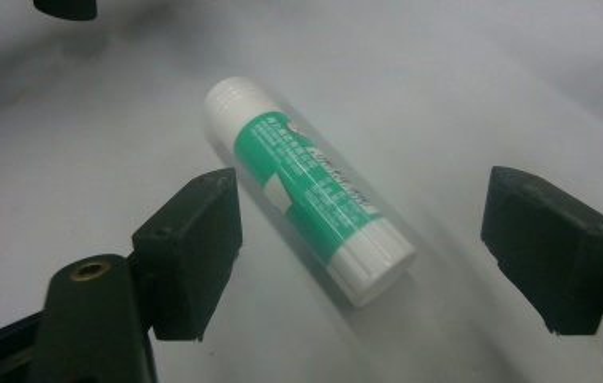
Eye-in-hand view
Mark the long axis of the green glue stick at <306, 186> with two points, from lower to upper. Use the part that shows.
<389, 286> and <219, 82>
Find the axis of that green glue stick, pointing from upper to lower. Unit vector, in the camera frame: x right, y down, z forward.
x=0.56, y=0.68, z=-0.47
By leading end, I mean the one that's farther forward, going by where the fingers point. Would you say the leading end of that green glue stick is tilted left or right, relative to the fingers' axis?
left
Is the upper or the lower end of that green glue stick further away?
upper
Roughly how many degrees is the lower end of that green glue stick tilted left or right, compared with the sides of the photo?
40 degrees right
